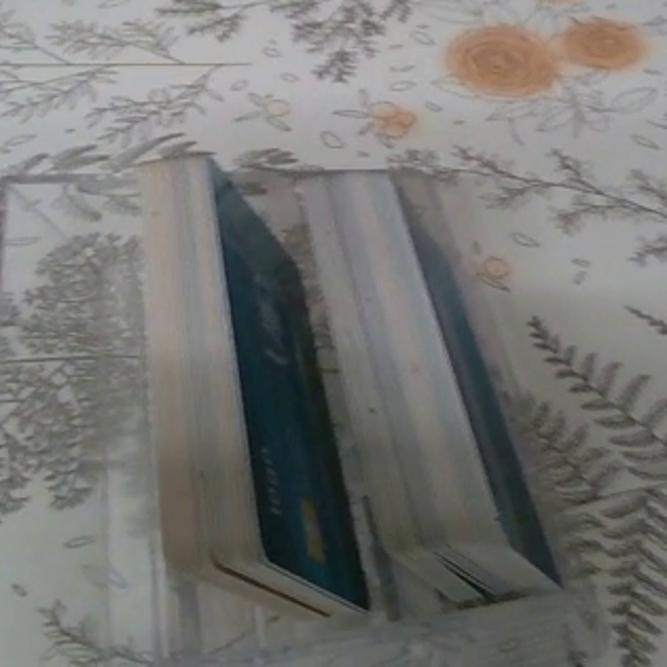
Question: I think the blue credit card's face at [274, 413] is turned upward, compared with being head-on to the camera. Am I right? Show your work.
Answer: Normal (right, down, forward): [0.90, -0.34, -0.25]
Result: yes

